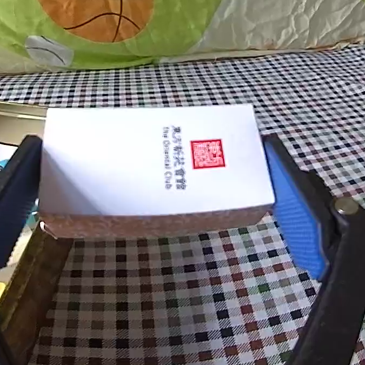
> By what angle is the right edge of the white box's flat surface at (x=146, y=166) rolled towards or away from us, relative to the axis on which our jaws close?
2° towards.
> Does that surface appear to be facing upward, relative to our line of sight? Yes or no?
Yes.
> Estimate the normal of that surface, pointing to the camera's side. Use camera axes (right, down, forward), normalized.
[0.06, -0.34, -0.94]
